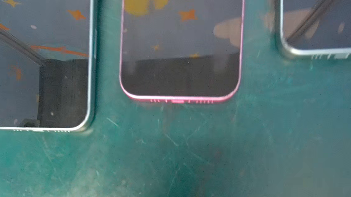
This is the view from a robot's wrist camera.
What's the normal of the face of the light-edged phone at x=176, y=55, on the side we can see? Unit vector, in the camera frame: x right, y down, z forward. [-0.05, -0.30, -0.95]
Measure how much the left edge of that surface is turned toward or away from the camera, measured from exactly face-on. 3° away from the camera.
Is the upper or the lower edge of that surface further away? The upper edge.
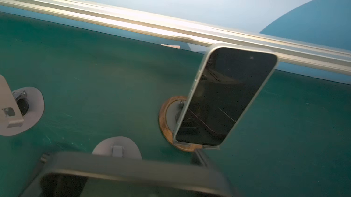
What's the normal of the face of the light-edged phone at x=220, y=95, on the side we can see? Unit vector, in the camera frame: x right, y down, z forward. [0.15, 0.66, -0.73]
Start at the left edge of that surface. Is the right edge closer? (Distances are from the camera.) No.
